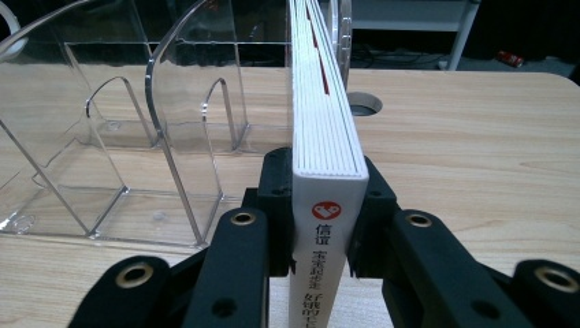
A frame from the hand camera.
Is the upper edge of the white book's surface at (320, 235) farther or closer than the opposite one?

Closer

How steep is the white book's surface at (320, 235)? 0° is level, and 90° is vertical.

82 degrees

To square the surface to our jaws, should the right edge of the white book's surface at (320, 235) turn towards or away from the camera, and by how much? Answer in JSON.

{"turn": "none", "degrees": 0}

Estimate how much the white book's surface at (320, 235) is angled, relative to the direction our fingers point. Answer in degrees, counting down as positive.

17

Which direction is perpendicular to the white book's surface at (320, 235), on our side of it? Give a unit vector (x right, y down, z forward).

(-0.01, 0.57, -0.82)

